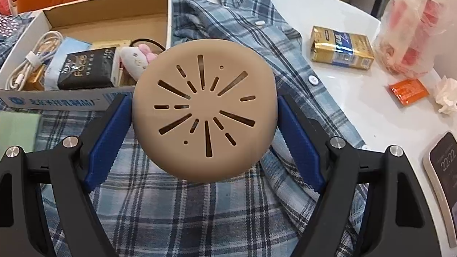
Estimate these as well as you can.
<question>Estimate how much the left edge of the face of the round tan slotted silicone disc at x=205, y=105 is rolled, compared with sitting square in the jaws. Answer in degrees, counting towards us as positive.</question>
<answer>-4</answer>
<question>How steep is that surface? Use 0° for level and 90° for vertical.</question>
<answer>21 deg</answer>
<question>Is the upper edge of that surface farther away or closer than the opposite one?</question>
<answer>Farther away</answer>
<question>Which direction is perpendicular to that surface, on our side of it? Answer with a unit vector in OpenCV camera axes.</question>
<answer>x=0.04, y=-0.15, z=-0.99</answer>
